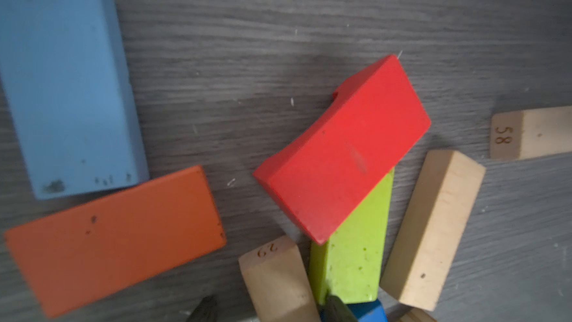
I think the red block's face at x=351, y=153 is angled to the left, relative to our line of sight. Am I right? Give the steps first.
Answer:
Normal (right, down, forward): (0.33, 0.03, -0.94)
Result: No.
